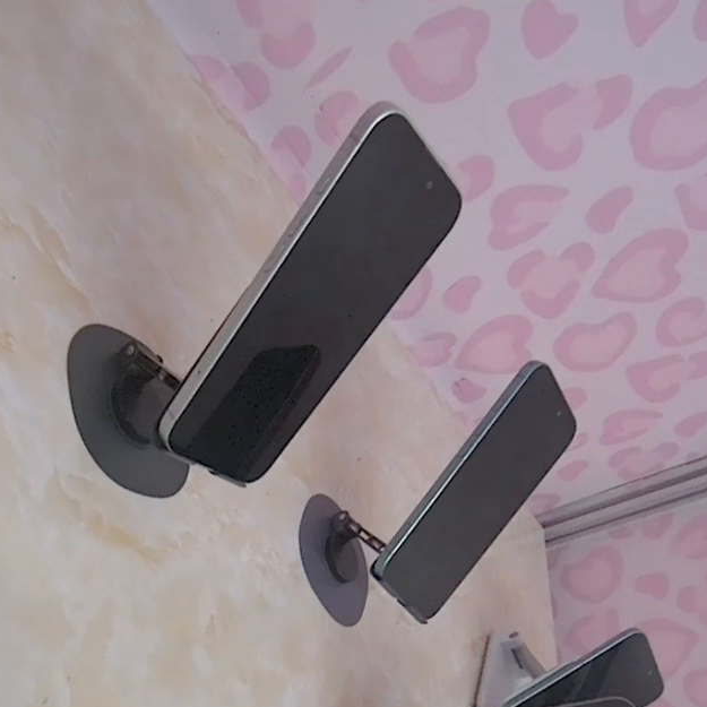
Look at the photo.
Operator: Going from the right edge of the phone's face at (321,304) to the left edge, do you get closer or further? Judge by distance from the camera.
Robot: closer
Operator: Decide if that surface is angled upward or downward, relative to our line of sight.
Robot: down
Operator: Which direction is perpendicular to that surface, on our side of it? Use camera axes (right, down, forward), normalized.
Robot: x=0.56, y=0.53, z=-0.64
